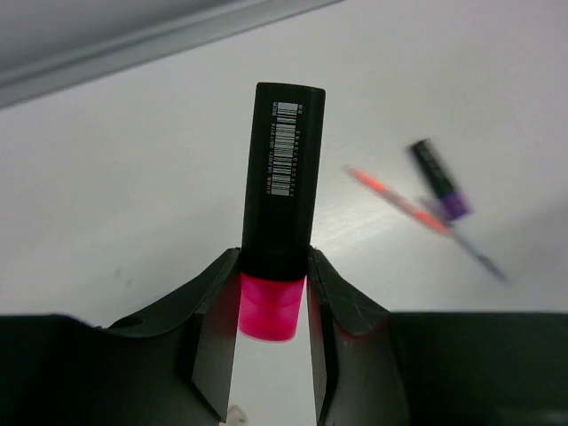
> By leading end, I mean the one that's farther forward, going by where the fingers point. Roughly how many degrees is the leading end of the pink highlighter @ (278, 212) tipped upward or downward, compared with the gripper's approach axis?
Up by 52°
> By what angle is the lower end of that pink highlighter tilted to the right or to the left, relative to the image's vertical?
Left by 6°
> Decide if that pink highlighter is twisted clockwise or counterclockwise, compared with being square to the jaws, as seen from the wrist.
CW
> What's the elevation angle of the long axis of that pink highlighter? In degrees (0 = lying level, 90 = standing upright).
20°
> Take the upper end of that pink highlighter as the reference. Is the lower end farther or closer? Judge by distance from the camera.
Farther
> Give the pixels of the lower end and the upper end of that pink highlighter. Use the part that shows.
(265, 341) and (291, 84)
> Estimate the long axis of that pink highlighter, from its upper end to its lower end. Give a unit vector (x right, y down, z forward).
[-0.10, 0.97, 0.21]
